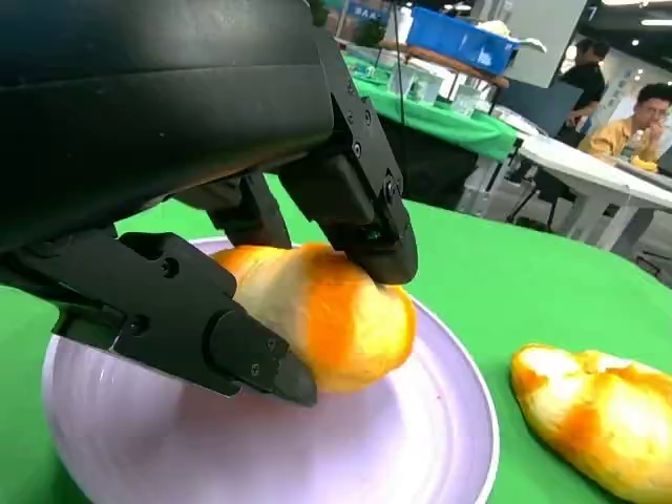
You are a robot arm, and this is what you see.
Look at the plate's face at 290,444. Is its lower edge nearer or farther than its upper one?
nearer
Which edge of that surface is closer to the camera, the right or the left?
left
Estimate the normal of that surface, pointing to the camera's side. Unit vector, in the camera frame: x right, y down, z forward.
(0.27, -0.86, -0.44)
